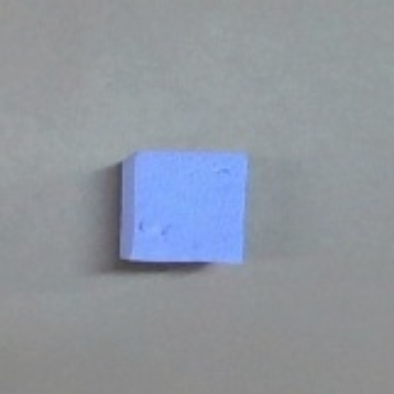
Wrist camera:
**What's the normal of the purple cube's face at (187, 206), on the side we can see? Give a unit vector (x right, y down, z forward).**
(0.18, -0.06, -0.98)

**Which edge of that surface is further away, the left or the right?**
The right edge

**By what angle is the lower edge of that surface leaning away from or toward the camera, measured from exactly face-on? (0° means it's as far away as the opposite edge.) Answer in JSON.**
{"direction": "toward", "degrees": 3}

